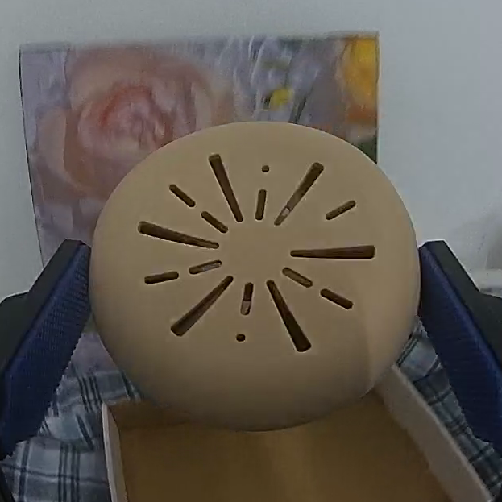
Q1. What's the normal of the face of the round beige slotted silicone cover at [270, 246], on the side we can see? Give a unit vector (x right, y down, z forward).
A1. (-0.02, -0.41, -0.91)

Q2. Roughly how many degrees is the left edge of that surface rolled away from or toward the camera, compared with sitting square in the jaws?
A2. away from the camera by 1 degree

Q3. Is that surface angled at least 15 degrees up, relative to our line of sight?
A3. yes

